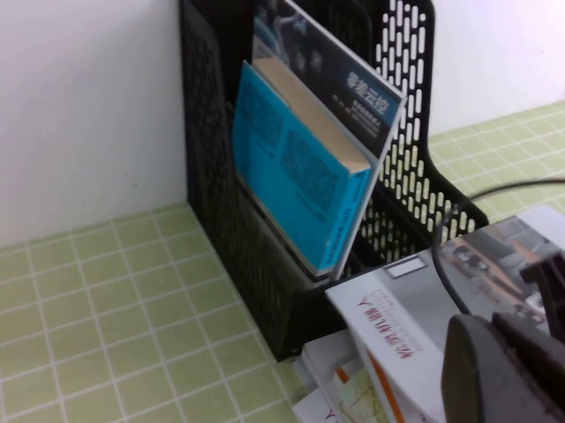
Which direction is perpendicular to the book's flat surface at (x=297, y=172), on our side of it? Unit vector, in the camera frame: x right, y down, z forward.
x=-0.84, y=0.22, z=-0.49
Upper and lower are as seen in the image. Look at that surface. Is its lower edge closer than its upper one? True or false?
false
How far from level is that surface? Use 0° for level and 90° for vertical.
84°
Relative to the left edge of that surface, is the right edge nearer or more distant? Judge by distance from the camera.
nearer
